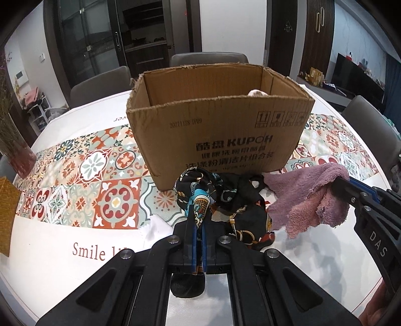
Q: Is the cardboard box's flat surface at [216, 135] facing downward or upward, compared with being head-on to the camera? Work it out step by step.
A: Normal (right, down, forward): (0.17, 0.76, -0.63)
Result: down
